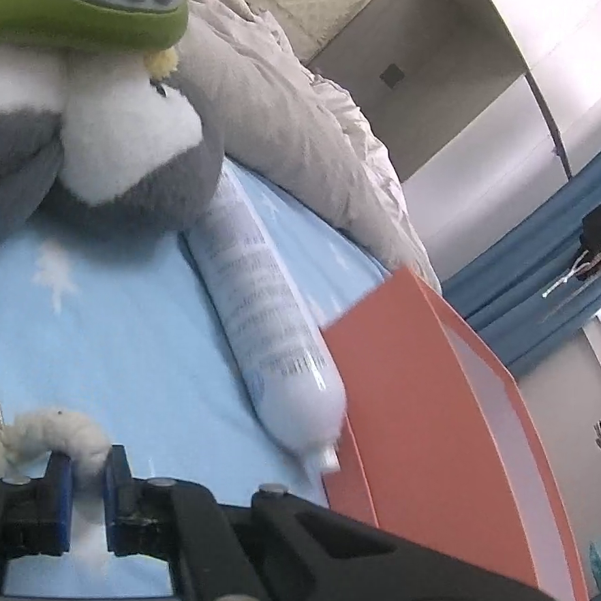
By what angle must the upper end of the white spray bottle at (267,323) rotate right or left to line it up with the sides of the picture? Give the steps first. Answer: Ends: upper (197,177); lower (327,473)
Result: Turn it right by 24 degrees.
